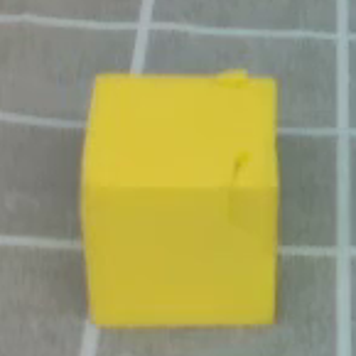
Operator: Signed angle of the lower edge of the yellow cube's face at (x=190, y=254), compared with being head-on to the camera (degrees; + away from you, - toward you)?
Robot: 42
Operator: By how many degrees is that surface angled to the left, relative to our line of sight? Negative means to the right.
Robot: 2
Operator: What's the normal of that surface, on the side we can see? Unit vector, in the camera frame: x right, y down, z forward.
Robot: [-0.04, 0.63, -0.78]
